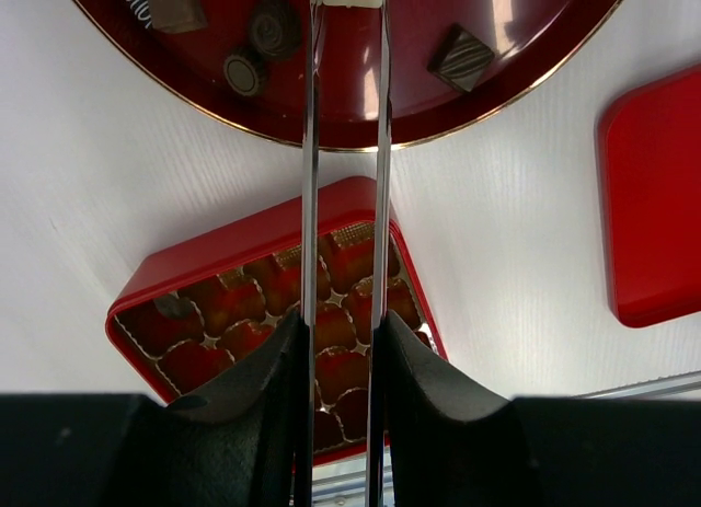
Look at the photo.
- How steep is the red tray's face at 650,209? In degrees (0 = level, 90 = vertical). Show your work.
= Normal (right, down, forward): [0.06, 0.49, -0.87]
Up: [0.04, 0.50, -0.87]
Result: 1 degree
